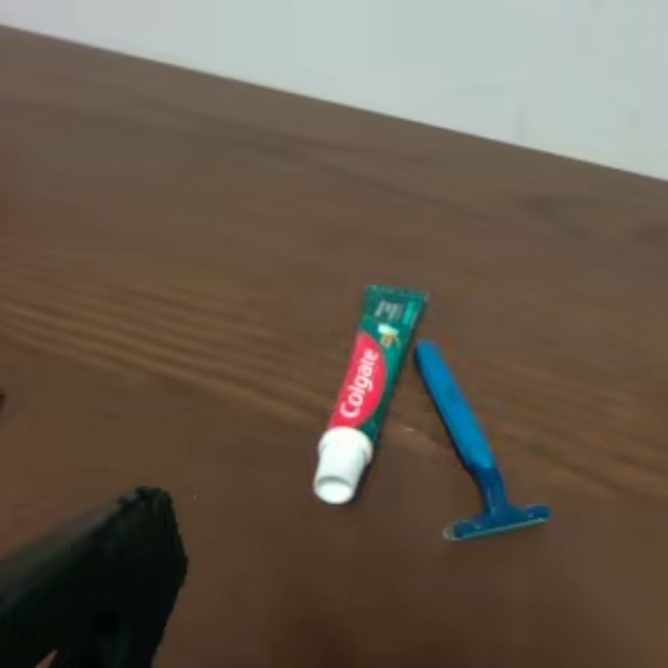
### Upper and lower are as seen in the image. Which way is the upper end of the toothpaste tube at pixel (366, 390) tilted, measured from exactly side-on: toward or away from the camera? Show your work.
Ends: upper (398, 285); lower (332, 503)
Axis, lower to upper (right, down, forward): x=0.22, y=-0.58, z=0.79
Result: Away

